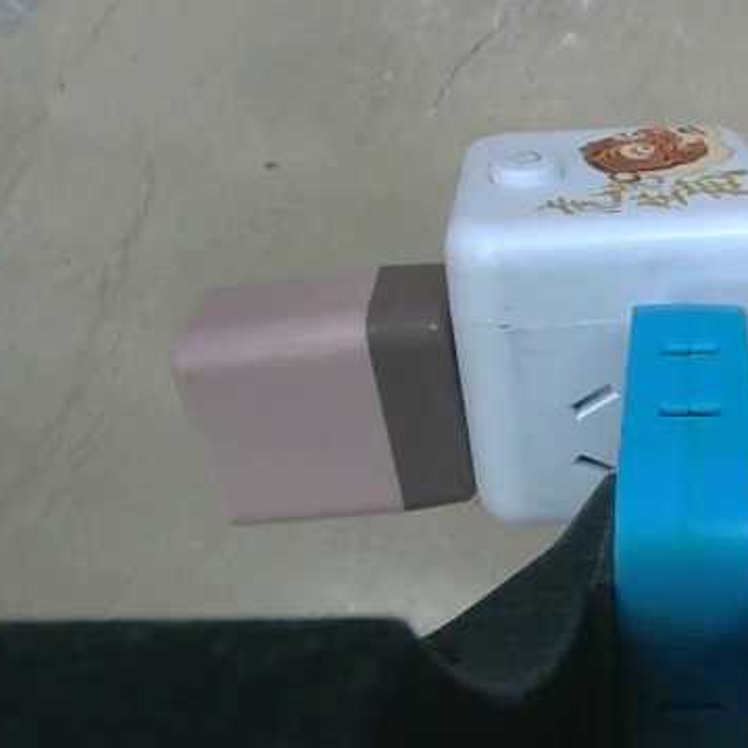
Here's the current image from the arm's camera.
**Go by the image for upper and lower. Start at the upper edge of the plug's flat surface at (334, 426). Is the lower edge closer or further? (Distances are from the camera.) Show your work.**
Normal (right, down, forward): (-0.23, 0.46, -0.86)
Result: further

